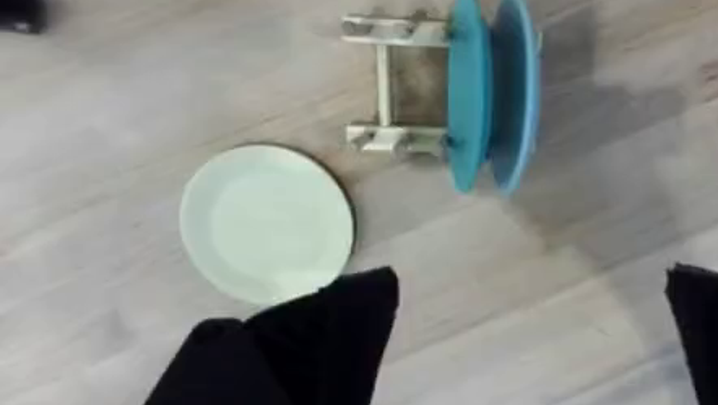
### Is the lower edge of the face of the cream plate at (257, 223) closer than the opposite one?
No.

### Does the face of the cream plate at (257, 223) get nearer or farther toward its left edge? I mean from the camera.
Farther.

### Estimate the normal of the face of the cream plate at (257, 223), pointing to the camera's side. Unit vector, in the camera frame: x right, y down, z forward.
(-0.19, 0.24, -0.95)

